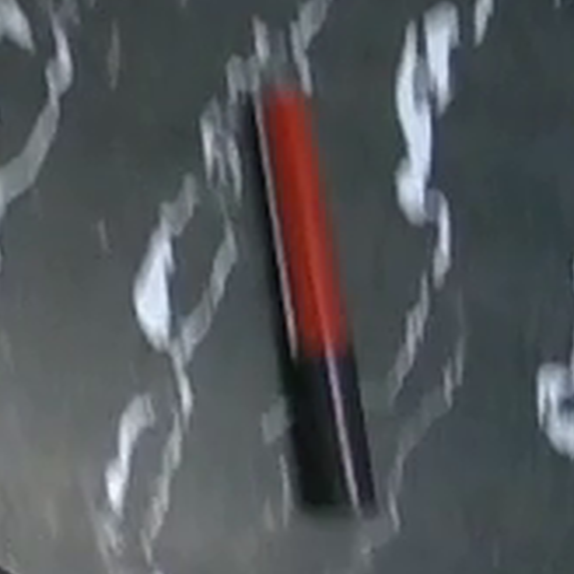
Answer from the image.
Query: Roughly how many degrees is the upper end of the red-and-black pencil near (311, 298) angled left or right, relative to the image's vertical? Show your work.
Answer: Ends: upper (281, 86); lower (341, 514)
Result: left by 8 degrees
